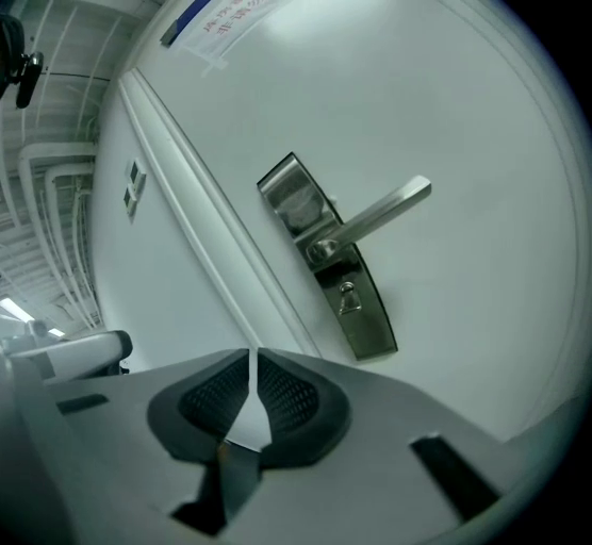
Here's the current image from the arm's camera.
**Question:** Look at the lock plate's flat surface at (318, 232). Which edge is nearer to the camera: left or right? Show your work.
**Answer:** Normal (right, down, forward): [-0.30, 0.31, -0.90]
Result: right

